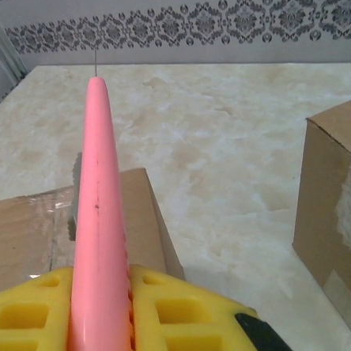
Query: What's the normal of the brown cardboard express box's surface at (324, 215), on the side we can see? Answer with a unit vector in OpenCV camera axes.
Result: [-0.93, 0.35, -0.07]
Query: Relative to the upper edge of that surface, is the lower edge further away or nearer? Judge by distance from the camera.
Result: further away
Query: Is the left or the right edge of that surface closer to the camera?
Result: right
